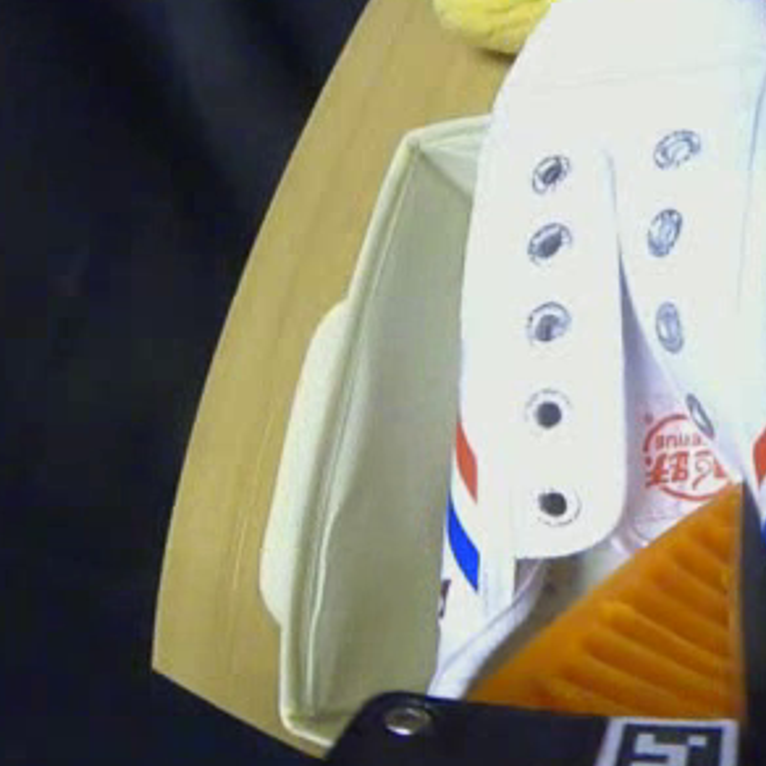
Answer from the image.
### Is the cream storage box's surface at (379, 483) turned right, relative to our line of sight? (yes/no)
Yes

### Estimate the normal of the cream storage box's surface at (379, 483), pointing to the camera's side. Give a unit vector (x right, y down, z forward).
[0.72, 0.01, -0.69]

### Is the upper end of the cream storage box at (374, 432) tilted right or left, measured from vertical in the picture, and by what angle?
10° right

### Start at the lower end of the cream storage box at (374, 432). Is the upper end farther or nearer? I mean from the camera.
Farther

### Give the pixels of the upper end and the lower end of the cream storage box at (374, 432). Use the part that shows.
(455, 108) and (345, 753)

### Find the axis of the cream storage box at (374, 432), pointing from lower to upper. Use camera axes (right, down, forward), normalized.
[0.20, -0.96, 0.19]

